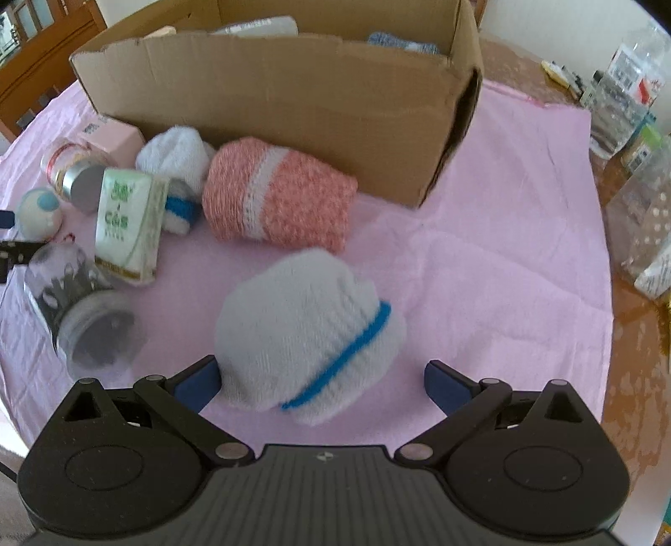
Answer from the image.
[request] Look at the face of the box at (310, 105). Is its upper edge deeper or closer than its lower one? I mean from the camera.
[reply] closer
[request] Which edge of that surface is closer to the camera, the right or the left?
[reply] right
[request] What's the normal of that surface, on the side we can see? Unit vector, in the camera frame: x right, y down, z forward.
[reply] [-0.33, 0.86, -0.39]
